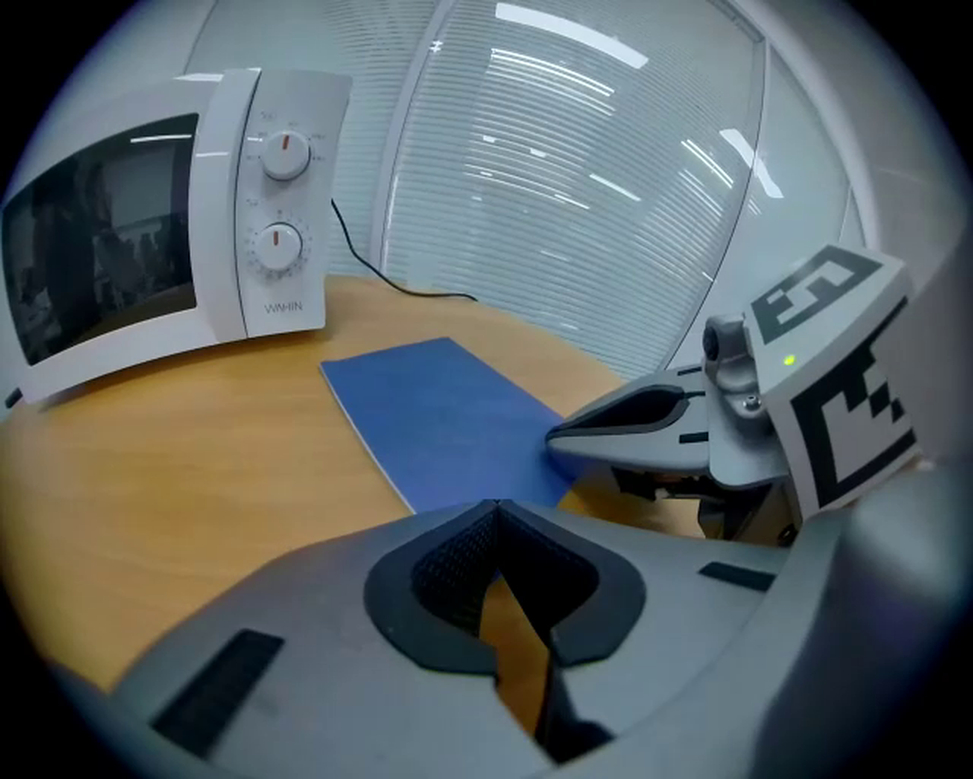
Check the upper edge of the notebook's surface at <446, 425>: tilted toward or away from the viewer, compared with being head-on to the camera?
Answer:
Away from the viewer.
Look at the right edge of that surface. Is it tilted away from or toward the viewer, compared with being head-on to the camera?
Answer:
Away from the viewer.
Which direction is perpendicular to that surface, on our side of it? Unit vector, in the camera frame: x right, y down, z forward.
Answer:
(0.23, -0.80, -0.56)
